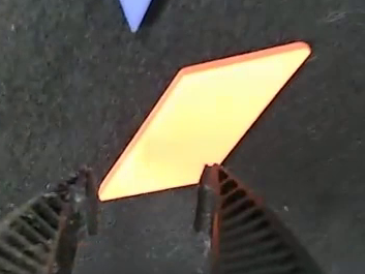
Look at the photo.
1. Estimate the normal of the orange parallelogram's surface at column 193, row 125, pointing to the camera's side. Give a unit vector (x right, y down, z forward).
x=0.15, y=0.48, z=-0.87
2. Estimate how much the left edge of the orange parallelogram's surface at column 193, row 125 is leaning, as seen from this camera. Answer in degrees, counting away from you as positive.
-11
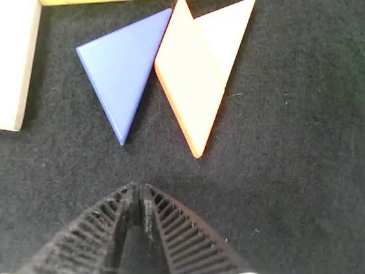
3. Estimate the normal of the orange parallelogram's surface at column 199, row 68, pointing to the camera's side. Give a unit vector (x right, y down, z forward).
x=0.25, y=-0.10, z=-0.96
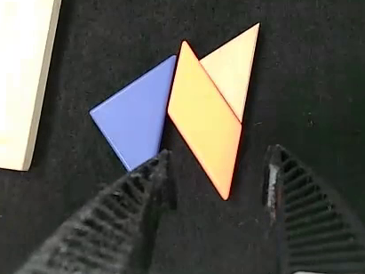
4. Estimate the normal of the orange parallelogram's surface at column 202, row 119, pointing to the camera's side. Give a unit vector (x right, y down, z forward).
x=0.00, y=-0.05, z=-1.00
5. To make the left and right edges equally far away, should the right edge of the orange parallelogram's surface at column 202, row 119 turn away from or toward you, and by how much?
turn it 3 degrees toward me
